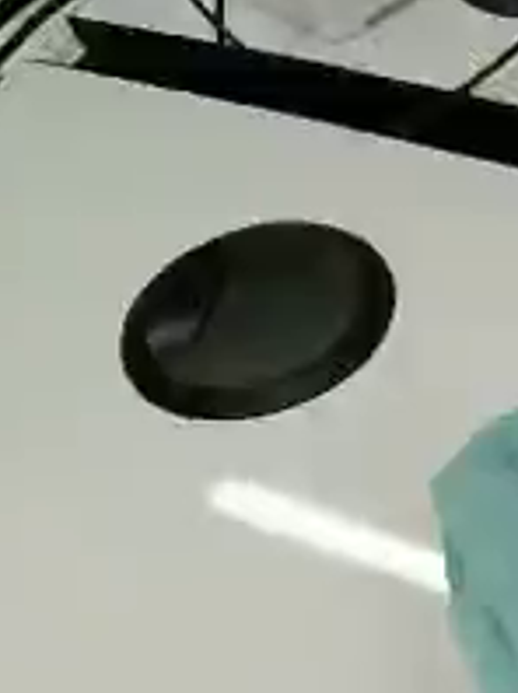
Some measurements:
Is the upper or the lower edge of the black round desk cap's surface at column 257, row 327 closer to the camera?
The lower edge
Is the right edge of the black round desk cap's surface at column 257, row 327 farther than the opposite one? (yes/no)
No
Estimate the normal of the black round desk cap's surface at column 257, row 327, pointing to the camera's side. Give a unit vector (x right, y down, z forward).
x=-0.44, y=-0.65, z=-0.62
